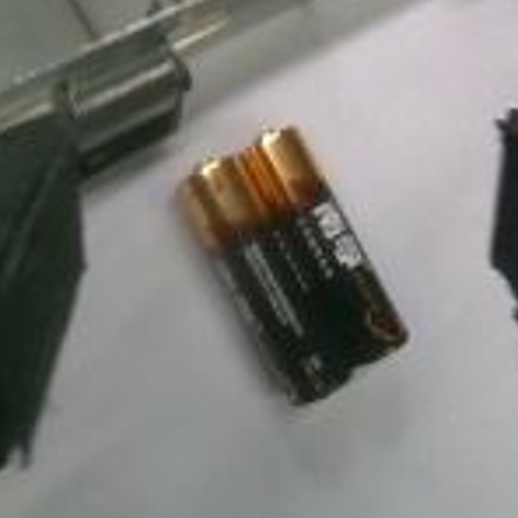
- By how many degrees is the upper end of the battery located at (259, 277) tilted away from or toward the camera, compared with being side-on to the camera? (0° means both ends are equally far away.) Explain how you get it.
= Ends: upper (198, 166); lower (324, 396)
Axis, lower to upper (right, down, forward): x=-0.48, y=-0.88, z=-0.03
Result: 3° toward
